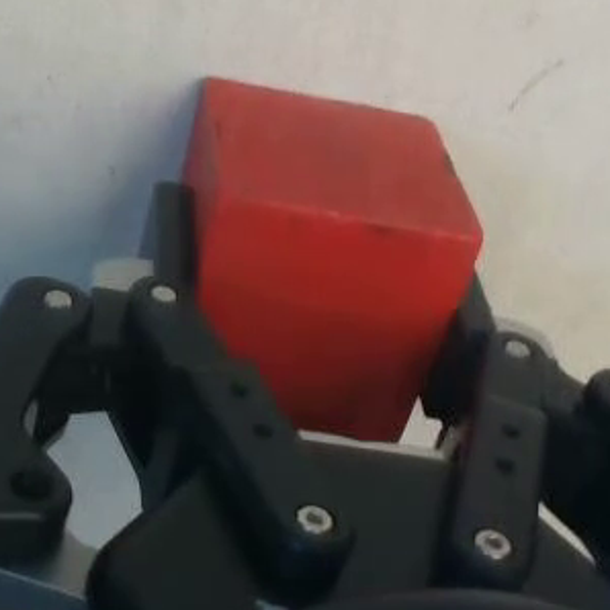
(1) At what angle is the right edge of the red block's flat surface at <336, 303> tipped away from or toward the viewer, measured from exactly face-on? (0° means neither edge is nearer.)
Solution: away by 8°
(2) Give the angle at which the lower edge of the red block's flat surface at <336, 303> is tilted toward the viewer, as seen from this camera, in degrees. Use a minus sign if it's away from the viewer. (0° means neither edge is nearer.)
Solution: -27
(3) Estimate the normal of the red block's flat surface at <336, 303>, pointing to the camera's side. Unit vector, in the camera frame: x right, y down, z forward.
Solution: (0.10, 0.45, -0.89)
